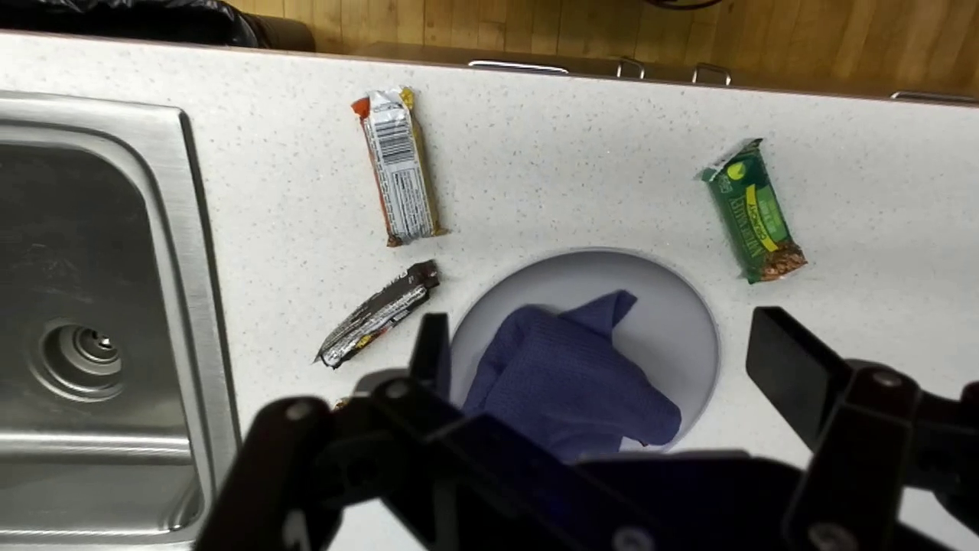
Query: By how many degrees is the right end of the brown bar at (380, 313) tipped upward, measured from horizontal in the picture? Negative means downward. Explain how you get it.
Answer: Ends: right (438, 265); left (318, 365)
Result: 40
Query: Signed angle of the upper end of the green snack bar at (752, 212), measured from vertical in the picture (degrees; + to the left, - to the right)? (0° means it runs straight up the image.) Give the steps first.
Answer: Ends: upper (729, 147); lower (775, 278)
Result: 19
